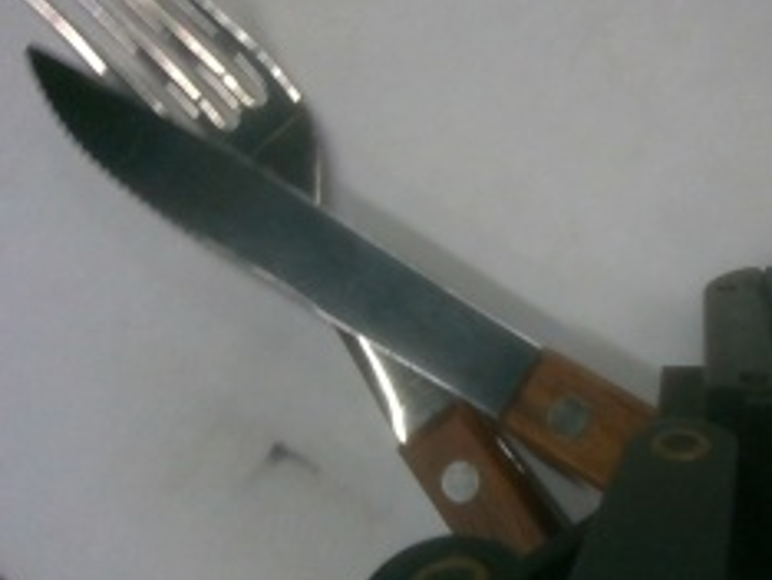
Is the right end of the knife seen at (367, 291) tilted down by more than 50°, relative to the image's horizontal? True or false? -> False.
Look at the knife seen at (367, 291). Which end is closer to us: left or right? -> Right.
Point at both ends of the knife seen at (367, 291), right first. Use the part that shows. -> (626, 455) and (13, 67)
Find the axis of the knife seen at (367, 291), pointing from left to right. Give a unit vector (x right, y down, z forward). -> x=0.76, y=0.52, z=-0.39
